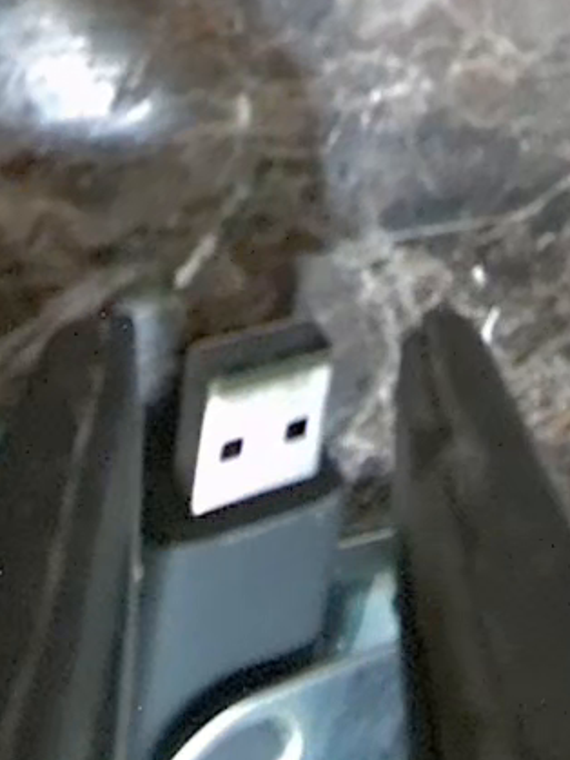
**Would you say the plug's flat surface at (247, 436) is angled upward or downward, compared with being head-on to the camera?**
downward

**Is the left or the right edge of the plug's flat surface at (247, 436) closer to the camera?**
the left edge

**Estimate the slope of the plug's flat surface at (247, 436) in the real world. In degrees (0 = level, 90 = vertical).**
6 degrees

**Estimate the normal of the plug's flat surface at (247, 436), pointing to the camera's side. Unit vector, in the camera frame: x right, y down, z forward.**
x=0.51, y=0.58, z=-0.64

